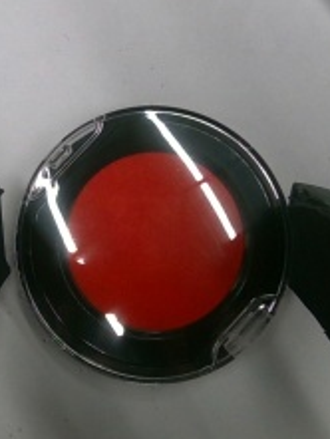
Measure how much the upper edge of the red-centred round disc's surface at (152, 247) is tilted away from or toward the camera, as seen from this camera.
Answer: 5 deg toward the camera.
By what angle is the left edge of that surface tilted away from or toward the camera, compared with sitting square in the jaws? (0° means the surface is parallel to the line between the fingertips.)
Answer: 1 deg away from the camera.
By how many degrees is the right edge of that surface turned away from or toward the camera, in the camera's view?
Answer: 5 deg away from the camera.
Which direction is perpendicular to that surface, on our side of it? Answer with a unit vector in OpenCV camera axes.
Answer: x=0.12, y=0.02, z=-0.99
